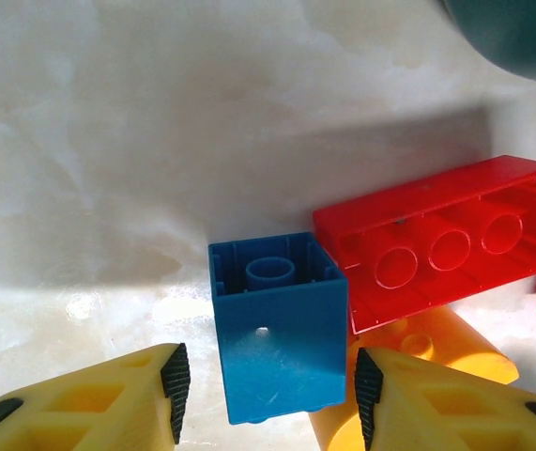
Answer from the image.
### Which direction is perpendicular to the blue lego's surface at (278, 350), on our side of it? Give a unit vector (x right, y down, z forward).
(0.16, 0.32, -0.93)

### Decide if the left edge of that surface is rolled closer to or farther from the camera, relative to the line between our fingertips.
Closer to the camera.

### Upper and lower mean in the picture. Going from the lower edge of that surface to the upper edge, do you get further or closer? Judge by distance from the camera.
Closer.

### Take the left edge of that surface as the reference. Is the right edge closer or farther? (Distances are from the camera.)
Farther.

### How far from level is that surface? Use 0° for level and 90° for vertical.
1°.

